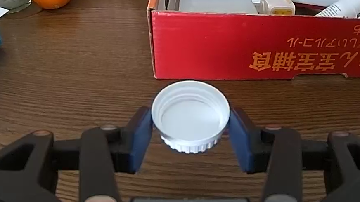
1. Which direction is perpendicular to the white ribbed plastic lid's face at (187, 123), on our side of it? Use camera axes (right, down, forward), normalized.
[-0.04, -0.58, -0.81]
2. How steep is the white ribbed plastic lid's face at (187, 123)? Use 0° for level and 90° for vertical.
12°
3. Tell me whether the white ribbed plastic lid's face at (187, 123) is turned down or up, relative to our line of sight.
up
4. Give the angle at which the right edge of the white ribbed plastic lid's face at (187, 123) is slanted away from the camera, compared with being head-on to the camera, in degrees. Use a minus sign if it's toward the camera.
-1
